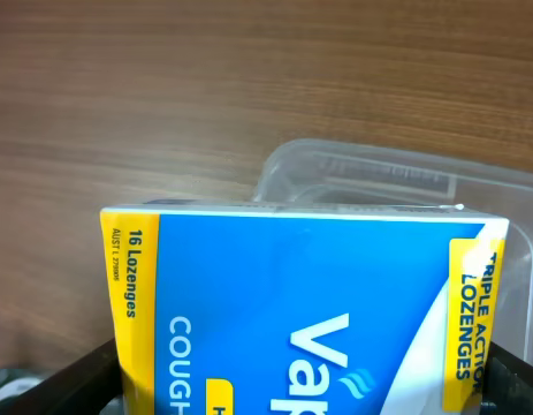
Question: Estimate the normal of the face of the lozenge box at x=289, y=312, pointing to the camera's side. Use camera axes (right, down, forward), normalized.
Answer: x=-0.11, y=0.03, z=-0.99

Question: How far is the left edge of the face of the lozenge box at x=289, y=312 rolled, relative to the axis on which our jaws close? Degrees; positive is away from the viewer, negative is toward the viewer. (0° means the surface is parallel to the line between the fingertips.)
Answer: 0

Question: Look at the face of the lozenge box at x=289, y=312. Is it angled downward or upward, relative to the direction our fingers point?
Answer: up

